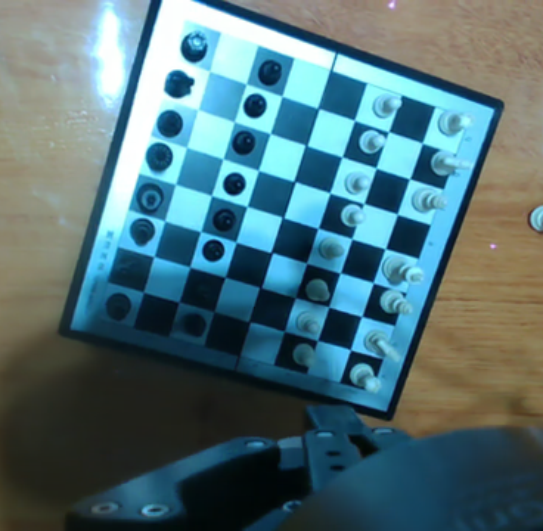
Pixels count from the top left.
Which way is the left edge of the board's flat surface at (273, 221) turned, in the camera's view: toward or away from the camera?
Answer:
Toward
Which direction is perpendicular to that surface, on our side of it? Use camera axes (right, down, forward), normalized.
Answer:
[0.21, 0.16, -0.97]
